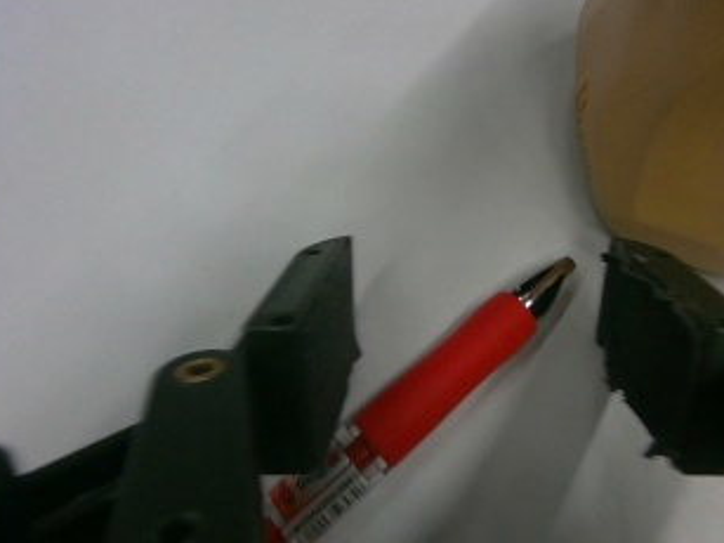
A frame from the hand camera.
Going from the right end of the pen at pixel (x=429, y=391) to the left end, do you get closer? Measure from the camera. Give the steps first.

Ends: left (x=268, y=540); right (x=571, y=260)
Axis, right to left (right, down, forward): (-0.77, 0.62, -0.17)
Result: Yes.

